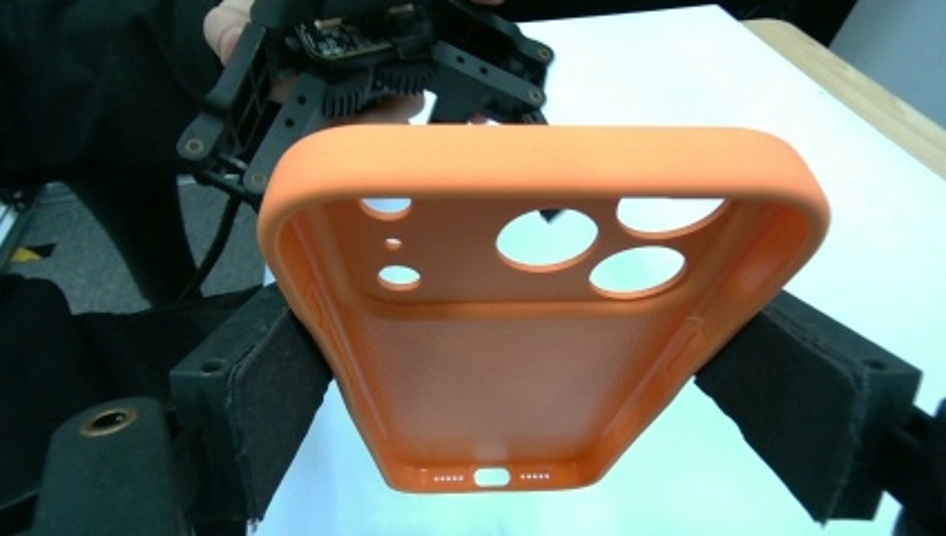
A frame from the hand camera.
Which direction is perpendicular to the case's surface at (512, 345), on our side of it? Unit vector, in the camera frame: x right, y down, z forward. x=0.01, y=0.77, z=-0.64
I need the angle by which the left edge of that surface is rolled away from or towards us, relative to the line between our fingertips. 1° towards us
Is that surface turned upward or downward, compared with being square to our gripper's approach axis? Downward
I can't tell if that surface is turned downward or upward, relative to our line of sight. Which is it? Downward
